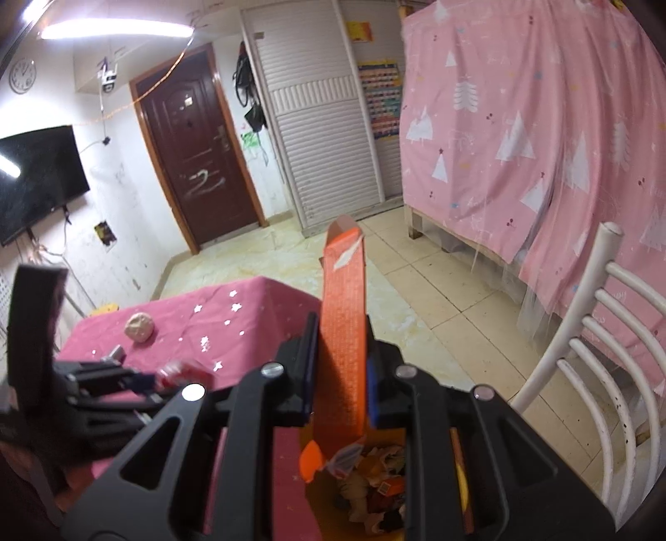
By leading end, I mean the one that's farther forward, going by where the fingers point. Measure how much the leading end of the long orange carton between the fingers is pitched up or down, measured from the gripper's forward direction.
Up by 39 degrees.
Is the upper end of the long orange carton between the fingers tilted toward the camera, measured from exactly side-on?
Nope.
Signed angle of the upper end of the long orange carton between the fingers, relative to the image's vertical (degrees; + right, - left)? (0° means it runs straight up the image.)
2
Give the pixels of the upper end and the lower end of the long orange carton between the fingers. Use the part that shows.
x=347, y=216 and x=337, y=460
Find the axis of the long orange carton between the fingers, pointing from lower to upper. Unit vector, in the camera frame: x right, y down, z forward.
(0.06, -0.83, 0.56)
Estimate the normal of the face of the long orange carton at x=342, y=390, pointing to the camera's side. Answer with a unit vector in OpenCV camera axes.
(-0.46, -0.45, -0.76)
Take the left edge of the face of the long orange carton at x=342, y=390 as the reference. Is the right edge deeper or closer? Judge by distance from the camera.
Closer.
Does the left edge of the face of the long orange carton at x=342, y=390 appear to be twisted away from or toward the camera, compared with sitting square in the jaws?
Away.
